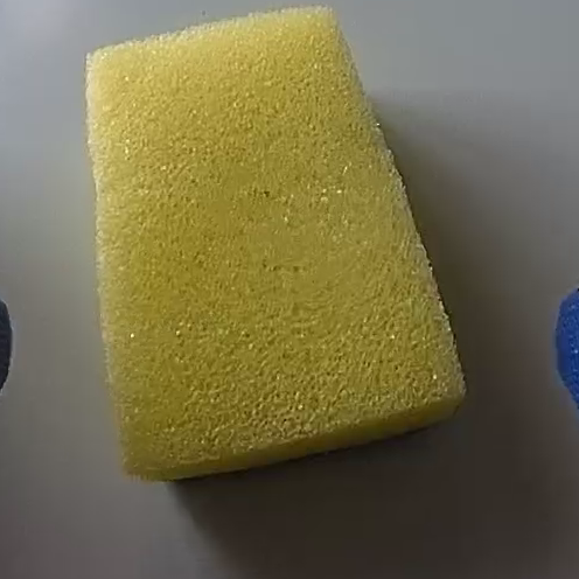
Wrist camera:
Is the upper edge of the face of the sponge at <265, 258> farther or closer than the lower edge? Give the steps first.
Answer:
Normal (right, down, forward): (-0.10, -0.38, -0.92)
Result: Farther.
